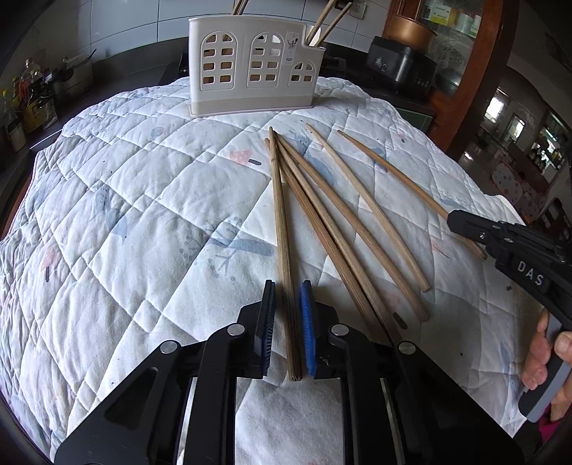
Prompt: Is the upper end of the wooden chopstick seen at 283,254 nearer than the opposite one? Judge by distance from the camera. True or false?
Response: false

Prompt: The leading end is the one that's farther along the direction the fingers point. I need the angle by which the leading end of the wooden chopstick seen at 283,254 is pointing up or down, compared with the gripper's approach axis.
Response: up by 38°

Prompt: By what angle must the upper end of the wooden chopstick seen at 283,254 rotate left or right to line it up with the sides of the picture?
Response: turn it right by 6°

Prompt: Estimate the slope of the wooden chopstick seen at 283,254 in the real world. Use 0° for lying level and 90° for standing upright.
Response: 0°

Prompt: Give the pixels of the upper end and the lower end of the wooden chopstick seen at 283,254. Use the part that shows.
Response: 271,127 and 297,380

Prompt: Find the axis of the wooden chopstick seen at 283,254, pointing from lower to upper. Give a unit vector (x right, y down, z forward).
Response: [-0.09, -0.80, 0.59]

